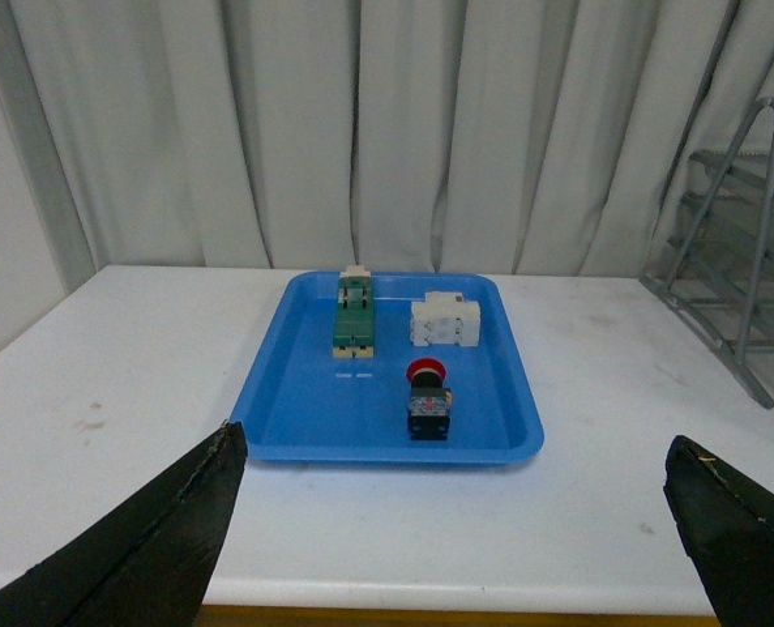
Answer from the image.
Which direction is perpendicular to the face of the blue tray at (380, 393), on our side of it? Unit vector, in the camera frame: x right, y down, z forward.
(0.00, -0.86, -0.51)
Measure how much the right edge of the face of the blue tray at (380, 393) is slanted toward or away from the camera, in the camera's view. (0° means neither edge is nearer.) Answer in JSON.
{"direction": "toward", "degrees": 1}
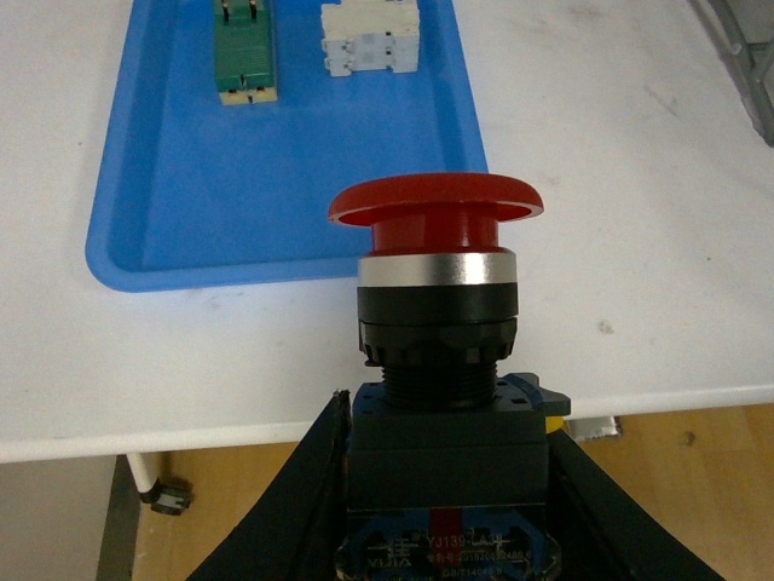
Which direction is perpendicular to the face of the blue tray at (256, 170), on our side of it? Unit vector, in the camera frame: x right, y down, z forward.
(0.00, -0.41, -0.91)
